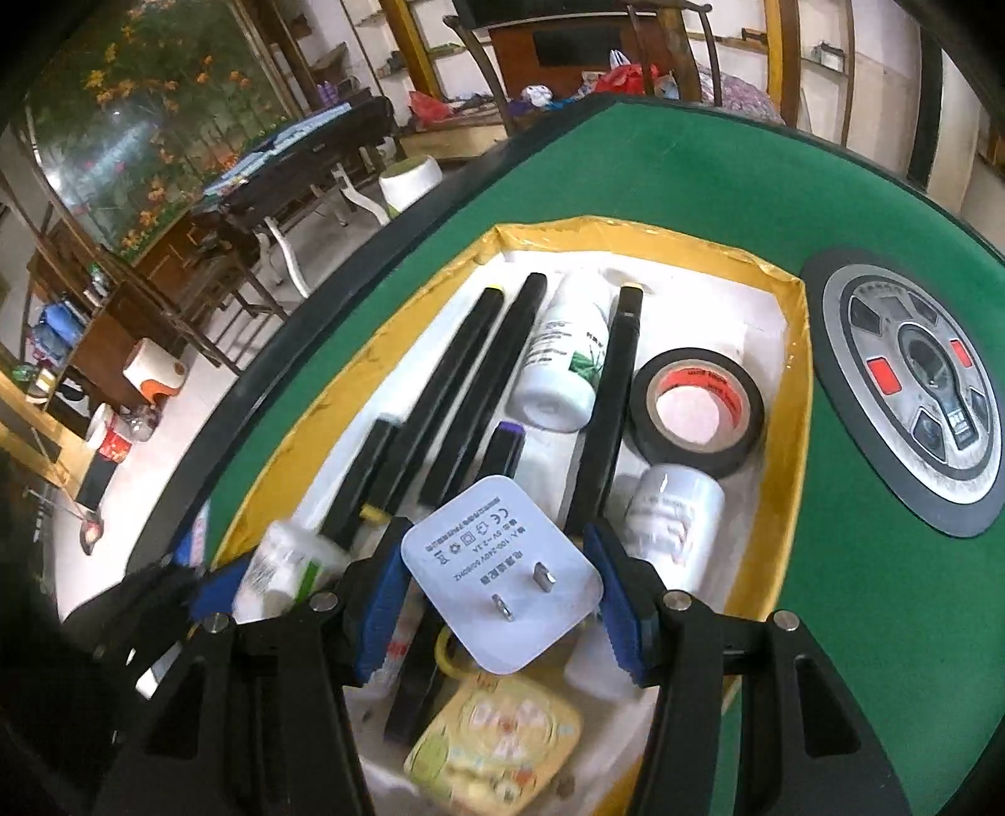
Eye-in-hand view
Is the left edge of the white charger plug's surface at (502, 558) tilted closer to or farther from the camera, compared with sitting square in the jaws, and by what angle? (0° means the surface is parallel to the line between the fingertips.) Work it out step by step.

Normal (right, down, forward): x=-0.06, y=-0.63, z=-0.78
Line between the fingertips: x=1.00, y=0.00, z=0.01
Result: 4° farther from the camera

